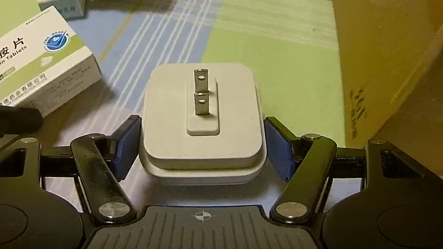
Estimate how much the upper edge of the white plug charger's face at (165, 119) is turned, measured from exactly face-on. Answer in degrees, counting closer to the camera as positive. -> -30
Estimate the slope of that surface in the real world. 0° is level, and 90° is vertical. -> 1 deg
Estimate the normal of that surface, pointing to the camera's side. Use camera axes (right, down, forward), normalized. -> [0.04, -0.49, -0.87]
